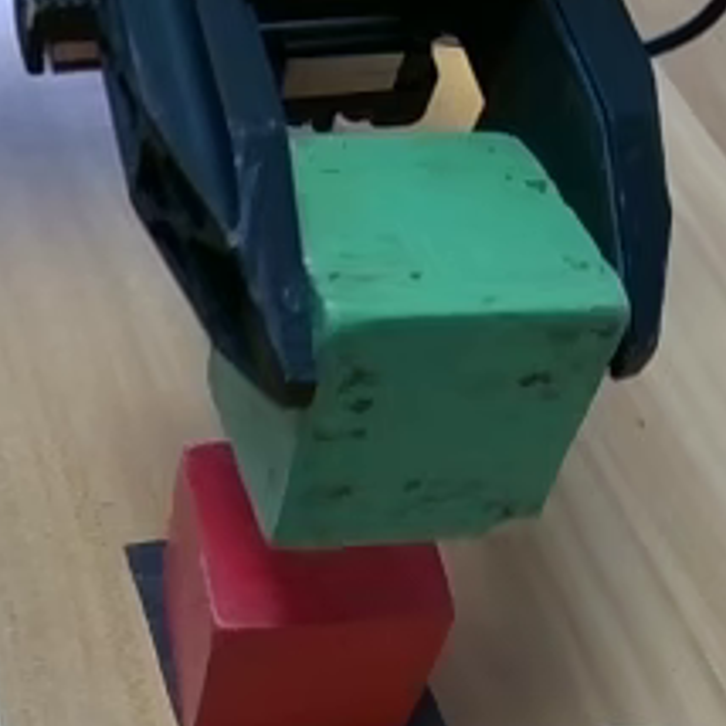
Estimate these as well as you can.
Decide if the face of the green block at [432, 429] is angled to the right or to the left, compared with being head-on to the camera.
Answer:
right
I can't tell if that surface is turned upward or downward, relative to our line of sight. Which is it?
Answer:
down
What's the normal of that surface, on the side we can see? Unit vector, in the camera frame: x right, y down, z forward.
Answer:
x=0.23, y=0.63, z=-0.74
